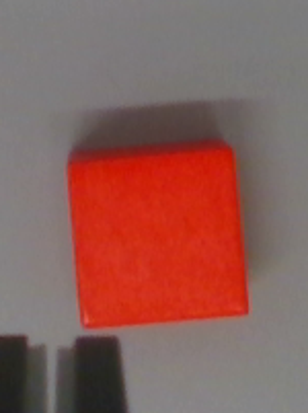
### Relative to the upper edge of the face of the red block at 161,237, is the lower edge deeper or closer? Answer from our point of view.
deeper

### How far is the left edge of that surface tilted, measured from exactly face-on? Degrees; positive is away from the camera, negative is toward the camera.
-6

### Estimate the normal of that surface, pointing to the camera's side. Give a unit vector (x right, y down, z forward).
[0.09, 0.12, -0.99]

